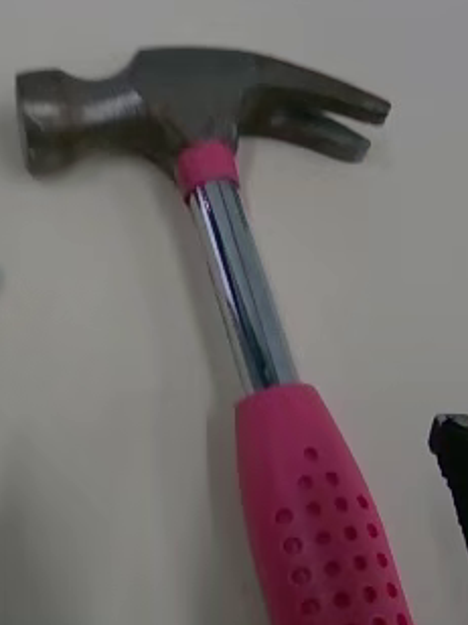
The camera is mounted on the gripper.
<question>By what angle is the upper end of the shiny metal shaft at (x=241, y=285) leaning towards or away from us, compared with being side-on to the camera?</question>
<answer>Away from us by 28°</answer>
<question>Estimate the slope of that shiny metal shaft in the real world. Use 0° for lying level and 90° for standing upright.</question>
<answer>1°</answer>
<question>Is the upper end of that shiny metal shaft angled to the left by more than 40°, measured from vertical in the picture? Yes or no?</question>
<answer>No</answer>
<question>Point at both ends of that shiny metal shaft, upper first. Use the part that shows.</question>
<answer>(x=208, y=182) and (x=274, y=388)</answer>
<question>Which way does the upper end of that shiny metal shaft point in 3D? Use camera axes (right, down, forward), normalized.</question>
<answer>(-0.26, -0.86, 0.44)</answer>
